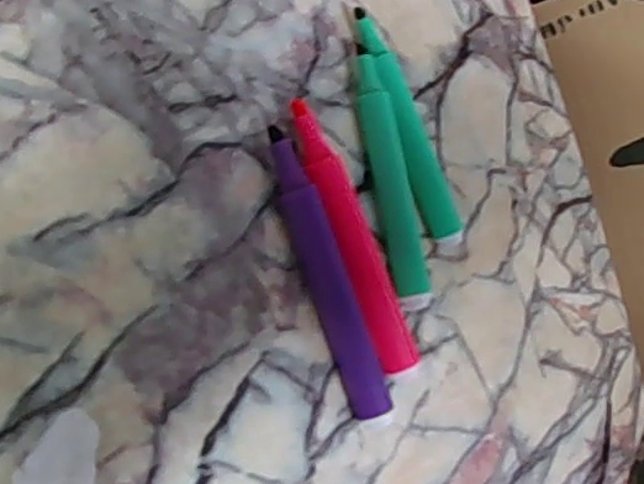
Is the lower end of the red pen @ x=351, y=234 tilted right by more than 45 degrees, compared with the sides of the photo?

no

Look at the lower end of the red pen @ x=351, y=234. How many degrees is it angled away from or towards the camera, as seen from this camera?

away by 5 degrees

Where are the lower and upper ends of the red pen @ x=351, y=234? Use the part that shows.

x=406, y=371 and x=297, y=99

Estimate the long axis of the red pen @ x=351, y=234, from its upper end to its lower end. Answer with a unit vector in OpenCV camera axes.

(0.37, 0.92, 0.07)

